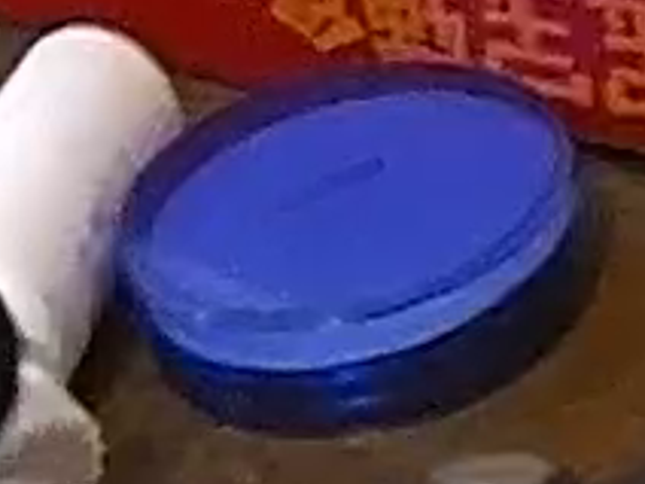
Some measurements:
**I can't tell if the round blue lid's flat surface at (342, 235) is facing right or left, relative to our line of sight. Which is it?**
Left

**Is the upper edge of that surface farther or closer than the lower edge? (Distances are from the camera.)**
Farther

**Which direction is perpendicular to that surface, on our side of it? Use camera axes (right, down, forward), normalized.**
(-0.26, -0.80, -0.54)

